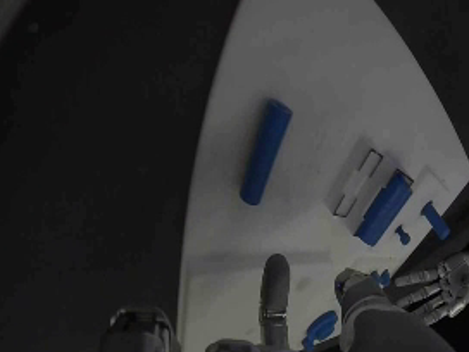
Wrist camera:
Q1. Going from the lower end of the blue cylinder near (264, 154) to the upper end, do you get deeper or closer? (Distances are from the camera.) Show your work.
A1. Ends: upper (282, 103); lower (248, 204)
Axis, lower to upper (right, down, forward): (0.30, -0.89, -0.35)
Result: Closer.

